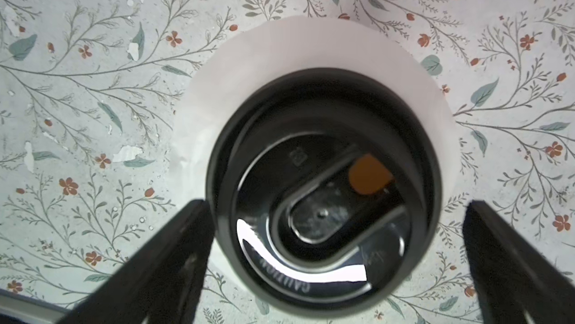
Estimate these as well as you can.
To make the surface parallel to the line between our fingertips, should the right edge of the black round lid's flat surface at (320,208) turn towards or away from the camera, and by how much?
Turn it 1 degree towards the camera
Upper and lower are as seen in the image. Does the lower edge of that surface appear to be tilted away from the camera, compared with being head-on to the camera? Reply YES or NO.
YES
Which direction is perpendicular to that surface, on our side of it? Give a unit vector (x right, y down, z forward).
(-0.14, 0.43, -0.89)
